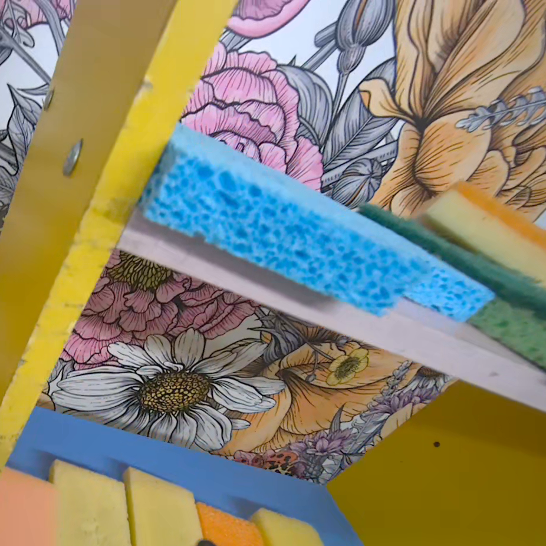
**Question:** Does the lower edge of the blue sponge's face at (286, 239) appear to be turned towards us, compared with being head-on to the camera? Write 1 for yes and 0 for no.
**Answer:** 0

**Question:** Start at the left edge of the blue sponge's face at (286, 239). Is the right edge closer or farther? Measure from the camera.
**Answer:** Farther.

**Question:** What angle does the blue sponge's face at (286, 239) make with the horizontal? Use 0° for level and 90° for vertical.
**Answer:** 88 deg.

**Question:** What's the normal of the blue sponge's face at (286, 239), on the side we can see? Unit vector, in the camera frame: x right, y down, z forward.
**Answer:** [0.45, 0.43, -0.78]

